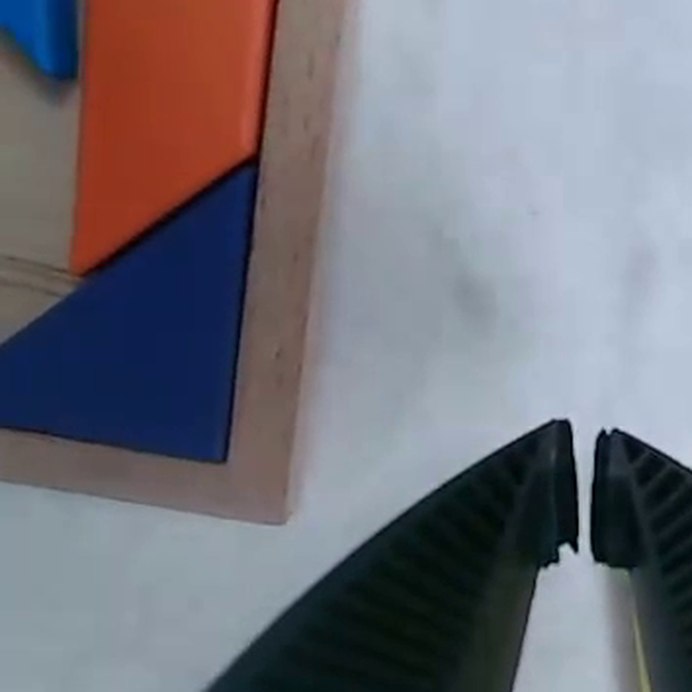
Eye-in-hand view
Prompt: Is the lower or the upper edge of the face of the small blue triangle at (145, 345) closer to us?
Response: the upper edge

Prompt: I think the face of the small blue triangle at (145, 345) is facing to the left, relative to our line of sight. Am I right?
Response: yes

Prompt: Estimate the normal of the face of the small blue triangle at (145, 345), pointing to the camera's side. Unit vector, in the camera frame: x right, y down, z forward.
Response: [-0.33, 0.23, -0.91]

